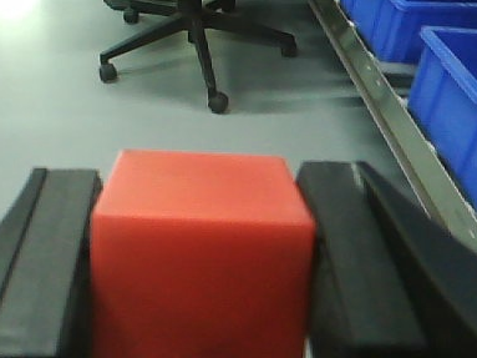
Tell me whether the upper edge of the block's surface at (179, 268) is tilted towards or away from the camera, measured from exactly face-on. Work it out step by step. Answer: Normal (right, down, forward): x=0.09, y=0.47, z=-0.88
Result: Towards the camera
